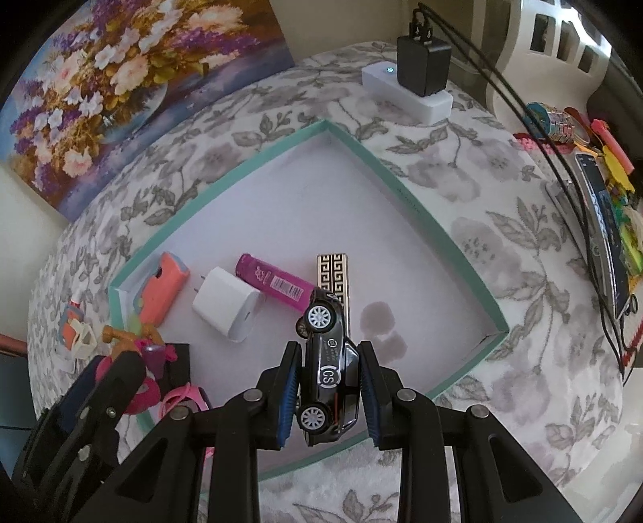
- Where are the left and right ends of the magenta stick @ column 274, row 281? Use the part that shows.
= column 237, row 262 and column 310, row 301
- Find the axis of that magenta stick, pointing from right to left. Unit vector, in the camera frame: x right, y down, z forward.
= [-0.79, -0.32, 0.52]
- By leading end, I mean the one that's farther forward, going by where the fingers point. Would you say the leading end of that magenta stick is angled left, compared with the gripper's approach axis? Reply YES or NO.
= YES
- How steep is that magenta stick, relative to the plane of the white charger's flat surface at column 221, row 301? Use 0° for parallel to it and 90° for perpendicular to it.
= 11°.
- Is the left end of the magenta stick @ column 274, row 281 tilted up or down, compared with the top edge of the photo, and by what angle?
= Up by 28°.
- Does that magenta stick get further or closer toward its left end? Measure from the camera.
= Further.
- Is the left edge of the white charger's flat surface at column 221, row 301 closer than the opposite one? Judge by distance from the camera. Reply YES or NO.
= NO
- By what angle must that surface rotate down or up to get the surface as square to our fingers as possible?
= Turn it down by 32°.
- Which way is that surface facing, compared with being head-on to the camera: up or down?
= Up.
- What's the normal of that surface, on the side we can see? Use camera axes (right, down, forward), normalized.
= [-0.19, -0.38, -0.91]
